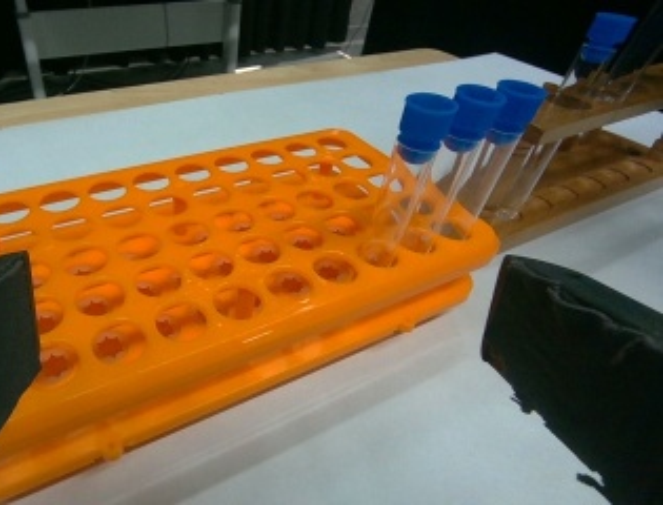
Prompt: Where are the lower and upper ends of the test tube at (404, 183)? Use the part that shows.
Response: (374, 264) and (437, 94)

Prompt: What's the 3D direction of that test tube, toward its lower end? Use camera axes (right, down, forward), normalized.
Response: (-0.17, 0.68, 0.71)

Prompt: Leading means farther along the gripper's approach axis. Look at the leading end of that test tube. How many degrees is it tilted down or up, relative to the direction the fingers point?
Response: 60° down

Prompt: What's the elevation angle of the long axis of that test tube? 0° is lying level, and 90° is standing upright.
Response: 83°

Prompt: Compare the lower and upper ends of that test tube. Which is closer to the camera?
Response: Upper

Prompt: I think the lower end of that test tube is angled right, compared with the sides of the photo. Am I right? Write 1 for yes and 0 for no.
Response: 0

